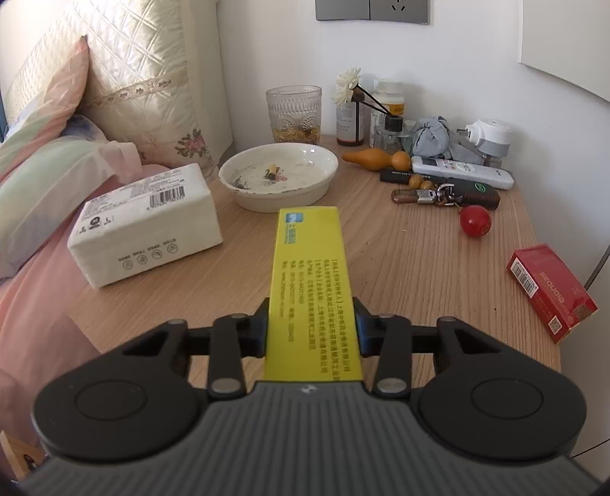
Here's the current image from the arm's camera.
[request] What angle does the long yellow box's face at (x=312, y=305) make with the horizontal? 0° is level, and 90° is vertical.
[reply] 1°.
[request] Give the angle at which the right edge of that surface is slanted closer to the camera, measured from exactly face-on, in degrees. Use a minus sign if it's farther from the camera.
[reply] 4
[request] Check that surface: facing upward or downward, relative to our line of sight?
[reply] Upward.
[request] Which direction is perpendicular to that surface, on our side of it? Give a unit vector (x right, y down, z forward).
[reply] (-0.07, -0.75, -0.65)
